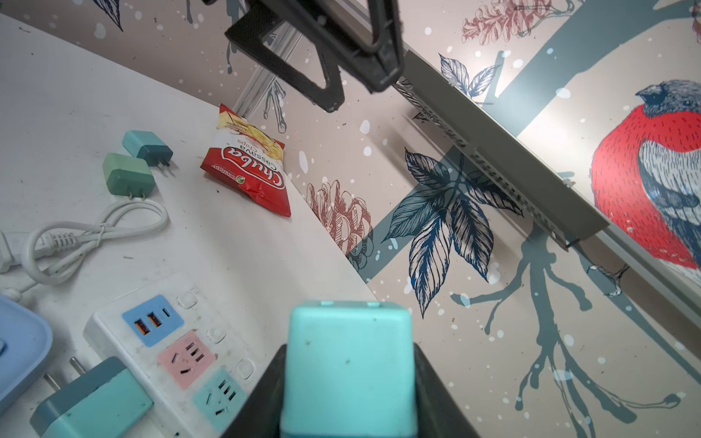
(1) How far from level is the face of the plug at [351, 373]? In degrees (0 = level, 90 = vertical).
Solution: 58°
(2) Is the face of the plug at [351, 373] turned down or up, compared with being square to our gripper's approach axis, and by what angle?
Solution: up by 43°
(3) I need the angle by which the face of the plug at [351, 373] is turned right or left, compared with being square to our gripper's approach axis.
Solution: right by 4°
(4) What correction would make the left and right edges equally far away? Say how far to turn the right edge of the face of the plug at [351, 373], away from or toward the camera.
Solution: turn it toward the camera by 4°
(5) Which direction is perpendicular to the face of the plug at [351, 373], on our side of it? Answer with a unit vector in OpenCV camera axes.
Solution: [0.07, -0.27, -0.96]
